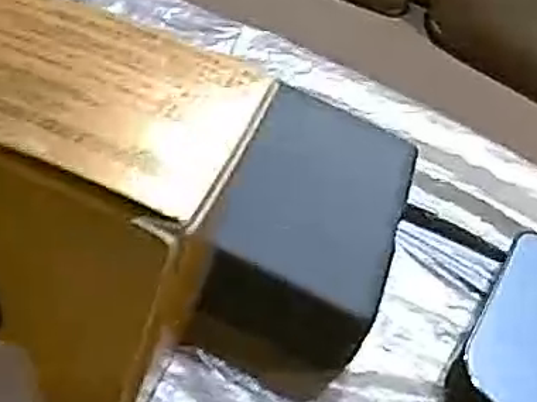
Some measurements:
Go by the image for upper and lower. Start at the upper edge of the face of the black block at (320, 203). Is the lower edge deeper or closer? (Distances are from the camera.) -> closer
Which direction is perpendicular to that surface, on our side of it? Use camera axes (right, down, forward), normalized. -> (0.32, -0.73, -0.60)
